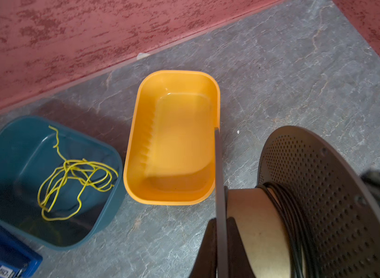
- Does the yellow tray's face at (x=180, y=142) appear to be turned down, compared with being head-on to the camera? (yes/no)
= no
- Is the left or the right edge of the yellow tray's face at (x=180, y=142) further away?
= left
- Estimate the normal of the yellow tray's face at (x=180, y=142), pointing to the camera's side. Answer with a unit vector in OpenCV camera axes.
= (-0.15, -0.26, -0.95)
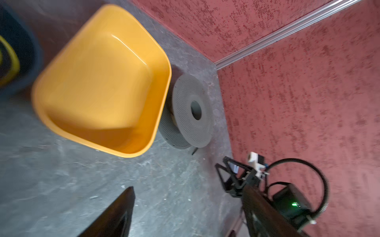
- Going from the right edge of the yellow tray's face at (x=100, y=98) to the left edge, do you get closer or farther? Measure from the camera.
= closer
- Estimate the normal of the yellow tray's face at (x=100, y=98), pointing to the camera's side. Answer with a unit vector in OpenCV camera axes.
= (0.79, -0.18, -0.58)
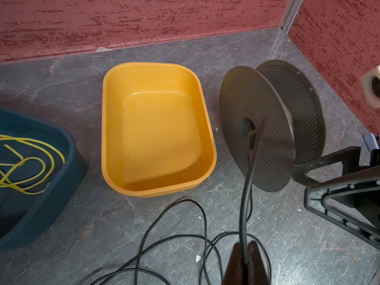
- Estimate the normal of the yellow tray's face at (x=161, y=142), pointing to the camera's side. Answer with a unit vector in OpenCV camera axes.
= (0.03, -0.48, -0.88)
